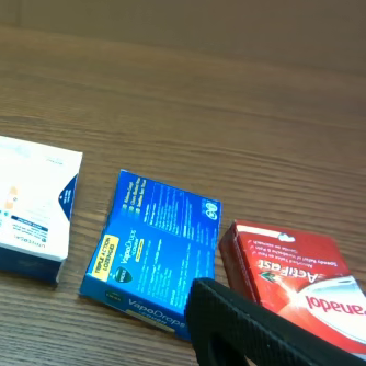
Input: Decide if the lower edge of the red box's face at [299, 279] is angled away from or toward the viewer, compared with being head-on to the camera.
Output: toward the viewer
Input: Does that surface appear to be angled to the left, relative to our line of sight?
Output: no
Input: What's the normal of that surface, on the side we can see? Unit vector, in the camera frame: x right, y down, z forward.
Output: [0.32, -0.71, -0.63]
